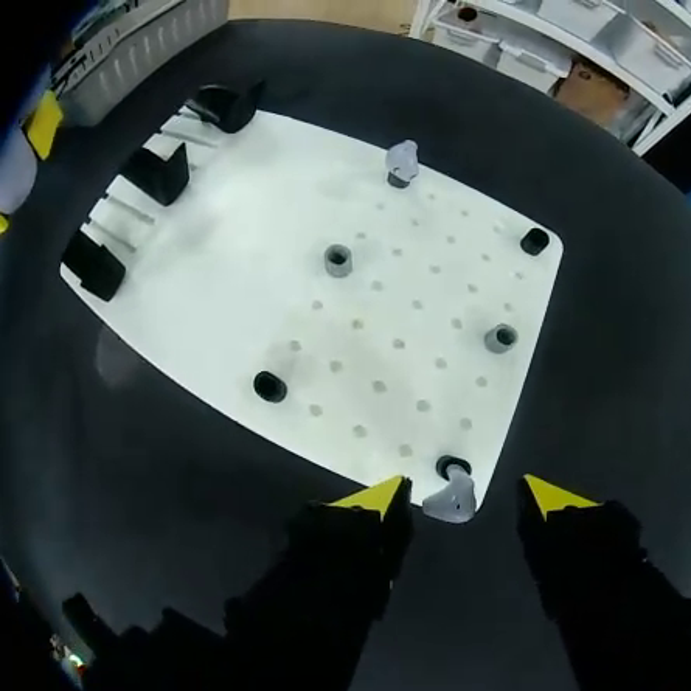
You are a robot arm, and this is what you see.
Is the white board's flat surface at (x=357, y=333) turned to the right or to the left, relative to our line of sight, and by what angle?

0 deg

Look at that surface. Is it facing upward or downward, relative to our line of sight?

upward

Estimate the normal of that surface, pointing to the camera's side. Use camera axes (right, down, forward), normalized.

(-0.04, -0.24, -0.97)

